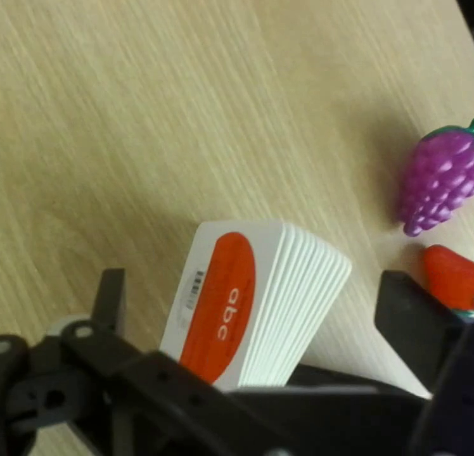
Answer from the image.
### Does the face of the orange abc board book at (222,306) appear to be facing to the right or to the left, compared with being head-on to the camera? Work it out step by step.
Normal (right, down, forward): (-0.84, -0.34, -0.42)
Result: Left

